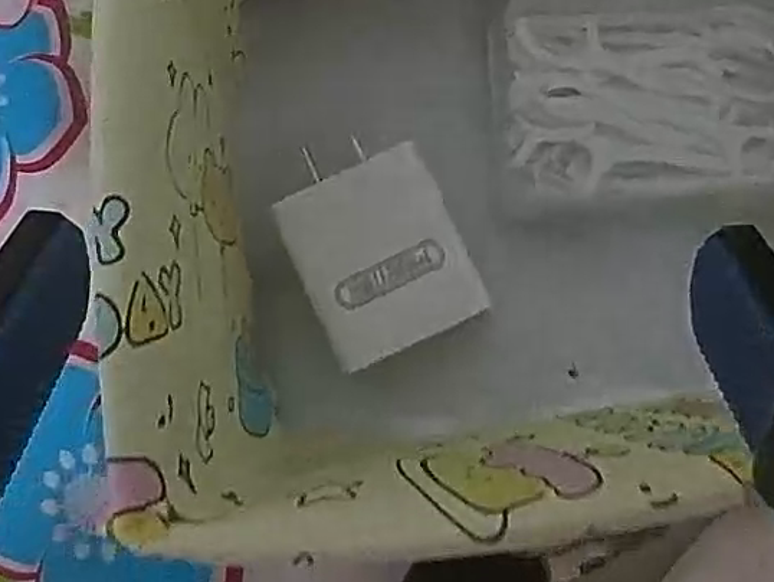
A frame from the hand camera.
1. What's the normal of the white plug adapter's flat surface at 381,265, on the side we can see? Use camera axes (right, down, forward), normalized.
x=-0.07, y=-0.07, z=-0.99
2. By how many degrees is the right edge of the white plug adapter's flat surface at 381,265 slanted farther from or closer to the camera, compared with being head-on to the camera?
Closer to the camera by 4 degrees
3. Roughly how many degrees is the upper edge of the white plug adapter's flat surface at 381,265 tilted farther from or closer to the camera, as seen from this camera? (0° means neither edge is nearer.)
Farther from the camera by 6 degrees
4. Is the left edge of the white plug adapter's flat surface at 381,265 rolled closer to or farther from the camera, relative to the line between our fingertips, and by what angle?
Farther from the camera by 5 degrees
